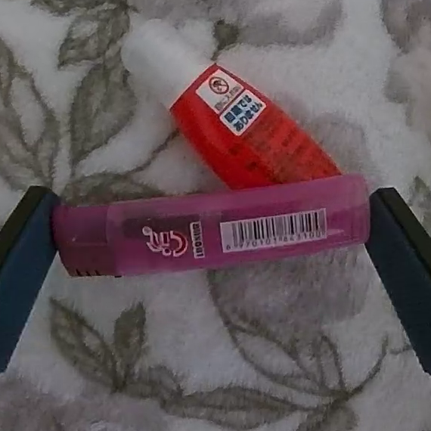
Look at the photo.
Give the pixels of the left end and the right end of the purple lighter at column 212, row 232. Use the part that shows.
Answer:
column 53, row 246 and column 370, row 205
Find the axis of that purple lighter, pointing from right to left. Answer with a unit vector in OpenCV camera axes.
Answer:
(-0.99, 0.13, -0.01)
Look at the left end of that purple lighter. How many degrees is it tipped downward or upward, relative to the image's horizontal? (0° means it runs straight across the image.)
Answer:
7 deg downward.
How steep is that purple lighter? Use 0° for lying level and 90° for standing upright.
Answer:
8 deg.
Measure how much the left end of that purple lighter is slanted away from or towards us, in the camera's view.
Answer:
0 deg.
